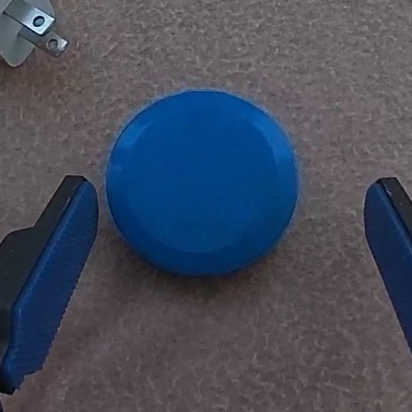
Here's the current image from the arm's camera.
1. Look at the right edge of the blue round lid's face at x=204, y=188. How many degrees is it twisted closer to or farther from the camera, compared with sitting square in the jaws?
1° closer
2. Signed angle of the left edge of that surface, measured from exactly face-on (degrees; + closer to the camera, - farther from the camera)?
-3
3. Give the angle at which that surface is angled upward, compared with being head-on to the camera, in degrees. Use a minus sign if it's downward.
7
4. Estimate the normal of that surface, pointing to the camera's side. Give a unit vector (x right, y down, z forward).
x=-0.05, y=-0.09, z=-0.99
